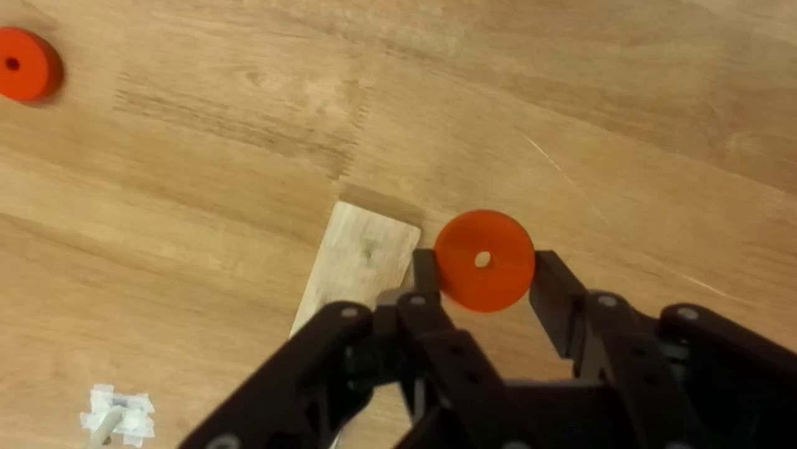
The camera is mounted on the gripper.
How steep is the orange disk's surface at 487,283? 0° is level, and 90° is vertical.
13°

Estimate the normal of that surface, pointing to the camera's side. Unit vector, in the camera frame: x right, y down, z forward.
[-0.03, 0.06, -1.00]

